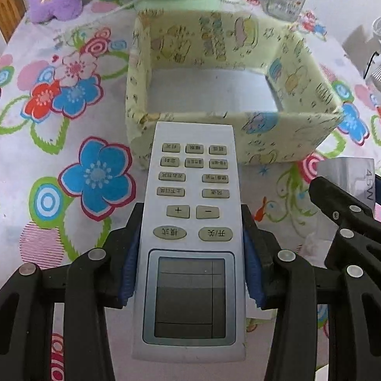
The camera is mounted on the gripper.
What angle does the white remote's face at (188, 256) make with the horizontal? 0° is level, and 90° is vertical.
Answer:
11 degrees.
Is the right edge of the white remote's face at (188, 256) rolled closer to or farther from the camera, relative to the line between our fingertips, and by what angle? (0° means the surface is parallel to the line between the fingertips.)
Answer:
Farther from the camera by 2 degrees.
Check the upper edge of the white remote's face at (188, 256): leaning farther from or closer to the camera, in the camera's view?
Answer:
Farther from the camera.
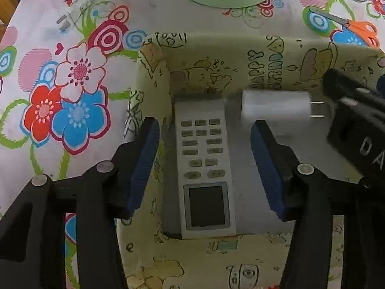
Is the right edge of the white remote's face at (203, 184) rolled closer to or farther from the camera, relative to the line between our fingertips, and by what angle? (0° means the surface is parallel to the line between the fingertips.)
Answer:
0 degrees.
